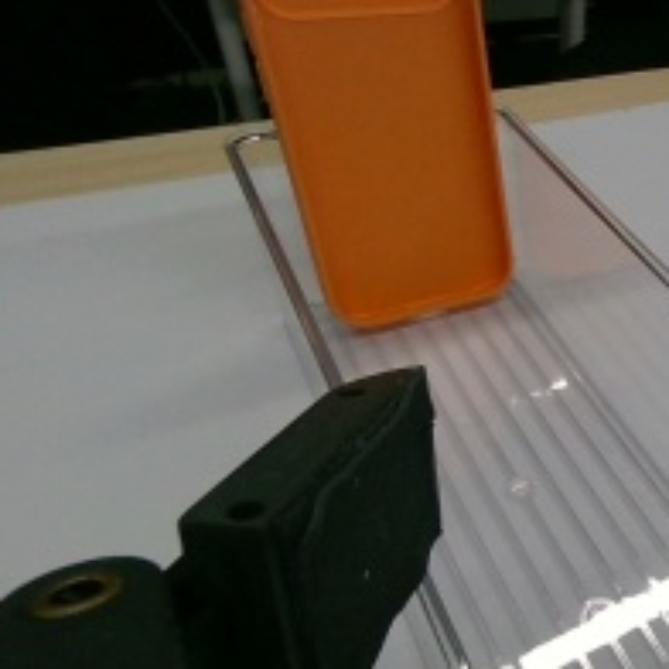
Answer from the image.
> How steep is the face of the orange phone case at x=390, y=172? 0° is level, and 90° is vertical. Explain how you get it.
Normal (right, down, forward): (0.15, 0.31, -0.94)
Up: (-0.16, -0.77, -0.61)
Result: 72°
